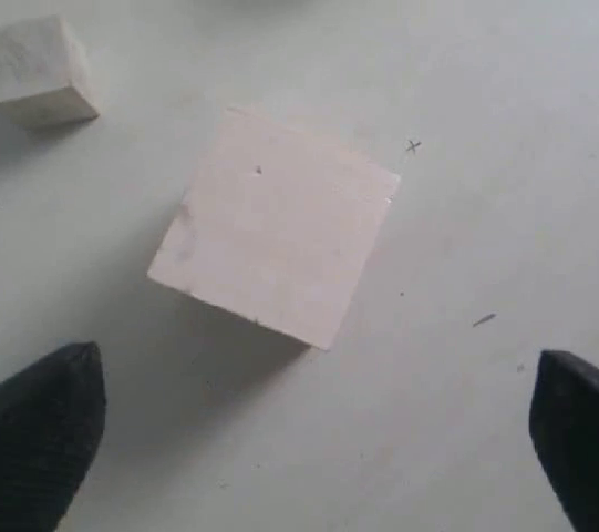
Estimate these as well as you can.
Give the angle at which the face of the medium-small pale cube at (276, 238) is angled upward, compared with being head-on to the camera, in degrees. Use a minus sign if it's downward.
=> 8
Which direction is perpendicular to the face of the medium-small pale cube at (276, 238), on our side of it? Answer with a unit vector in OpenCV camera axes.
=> x=0.03, y=-0.09, z=-1.00
